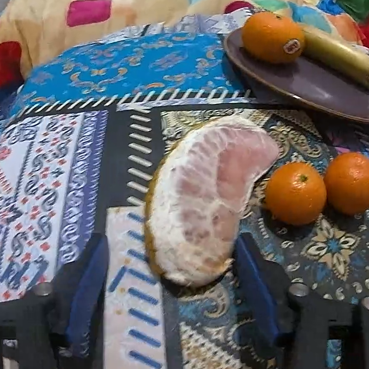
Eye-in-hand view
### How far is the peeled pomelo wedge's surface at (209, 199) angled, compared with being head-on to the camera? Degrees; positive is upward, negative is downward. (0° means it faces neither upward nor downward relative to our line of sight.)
23

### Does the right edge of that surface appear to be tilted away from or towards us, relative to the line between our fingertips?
Away.

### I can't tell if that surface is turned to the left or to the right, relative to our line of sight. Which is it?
Right.

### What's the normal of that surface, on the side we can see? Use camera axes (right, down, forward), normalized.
[0.35, -0.41, -0.84]

